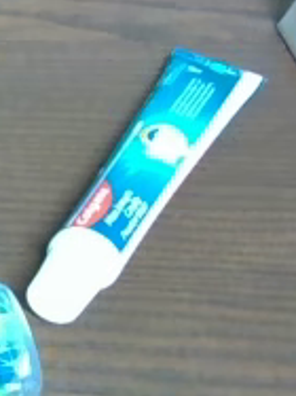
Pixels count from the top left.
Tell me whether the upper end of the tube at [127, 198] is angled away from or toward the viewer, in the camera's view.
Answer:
Away.
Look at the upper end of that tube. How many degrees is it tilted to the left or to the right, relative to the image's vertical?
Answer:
35° right.
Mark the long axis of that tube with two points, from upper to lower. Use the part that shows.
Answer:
[224, 59] and [44, 318]
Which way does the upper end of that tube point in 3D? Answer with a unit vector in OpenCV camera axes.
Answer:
x=0.34, y=-0.57, z=0.75
